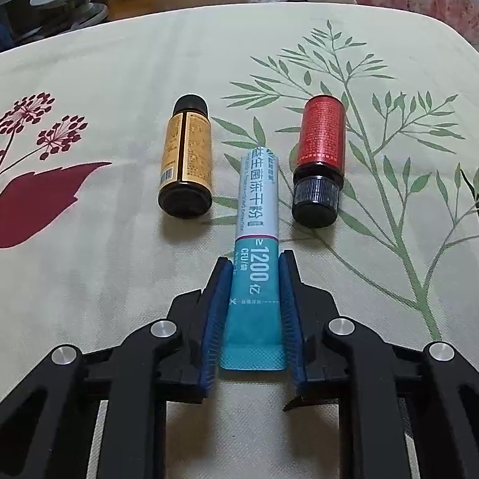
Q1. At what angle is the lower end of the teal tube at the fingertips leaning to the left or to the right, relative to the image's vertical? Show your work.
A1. Ends: lower (250, 371); upper (263, 147)
Result: left by 3 degrees

